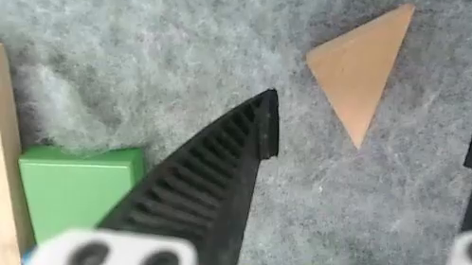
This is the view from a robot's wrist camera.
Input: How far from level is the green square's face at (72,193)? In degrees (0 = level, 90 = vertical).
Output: 1°
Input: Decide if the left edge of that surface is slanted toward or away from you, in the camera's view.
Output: away
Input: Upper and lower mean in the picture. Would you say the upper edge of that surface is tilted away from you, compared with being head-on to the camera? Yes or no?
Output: no
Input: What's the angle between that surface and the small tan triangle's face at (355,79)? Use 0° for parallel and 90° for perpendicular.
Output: 1°
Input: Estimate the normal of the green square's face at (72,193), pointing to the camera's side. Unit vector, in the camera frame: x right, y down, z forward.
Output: (-0.12, 0.51, -0.85)
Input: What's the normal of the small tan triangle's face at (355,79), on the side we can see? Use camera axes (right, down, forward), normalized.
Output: (-0.13, 0.51, -0.85)
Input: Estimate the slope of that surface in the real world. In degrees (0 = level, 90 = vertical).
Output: 1°
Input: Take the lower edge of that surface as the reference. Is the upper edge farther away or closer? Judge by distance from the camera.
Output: closer
